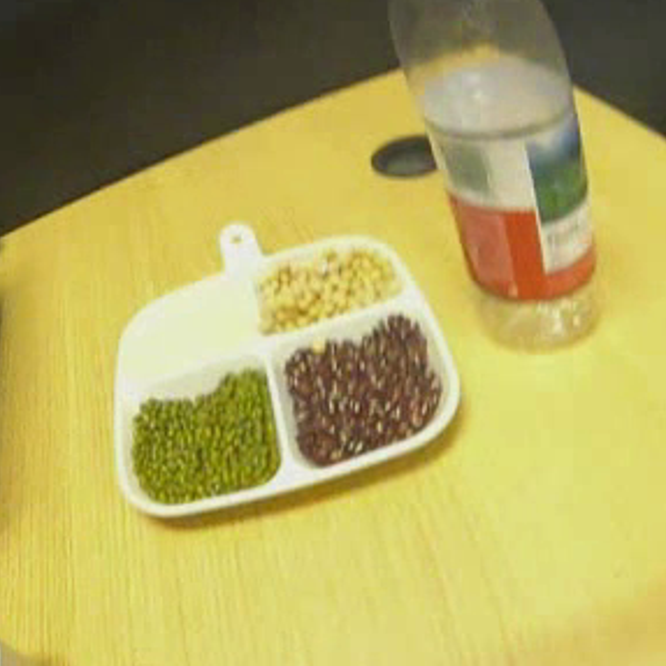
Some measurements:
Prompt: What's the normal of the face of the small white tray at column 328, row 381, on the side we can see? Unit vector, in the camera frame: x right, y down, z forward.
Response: [-0.28, -0.67, -0.69]

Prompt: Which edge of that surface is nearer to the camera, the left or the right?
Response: The right edge

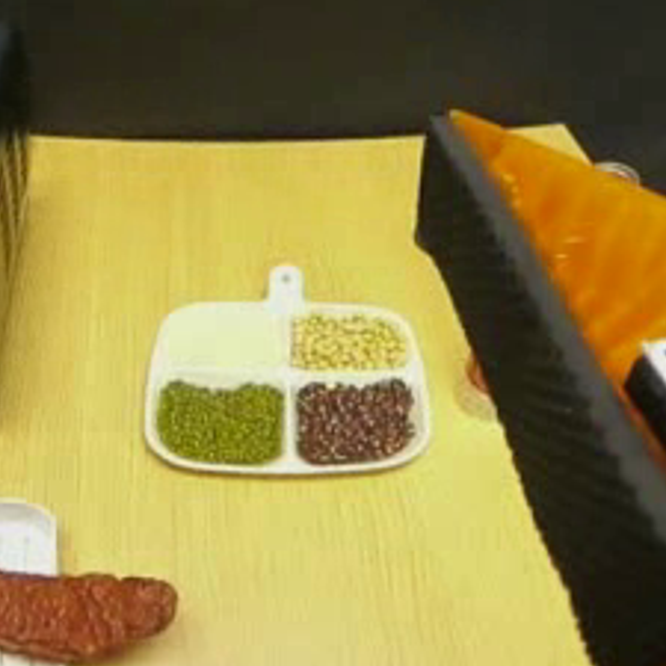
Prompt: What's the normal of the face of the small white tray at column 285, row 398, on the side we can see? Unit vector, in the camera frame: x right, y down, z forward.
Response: [0.06, -0.60, -0.80]

